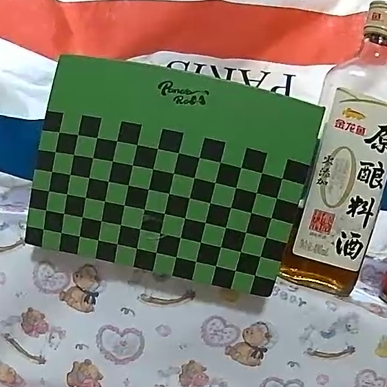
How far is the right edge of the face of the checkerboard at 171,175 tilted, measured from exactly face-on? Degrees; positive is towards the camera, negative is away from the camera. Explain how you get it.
Normal (right, down, forward): (-0.05, 0.11, -0.99)
Result: 6
